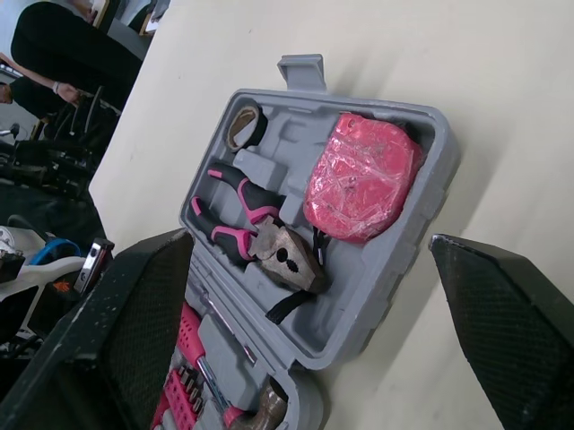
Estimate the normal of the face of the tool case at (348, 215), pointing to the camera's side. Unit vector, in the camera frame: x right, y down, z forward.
[-0.75, -0.22, -0.62]
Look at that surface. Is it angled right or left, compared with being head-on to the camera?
left
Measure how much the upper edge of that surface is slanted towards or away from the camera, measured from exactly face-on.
17 degrees away
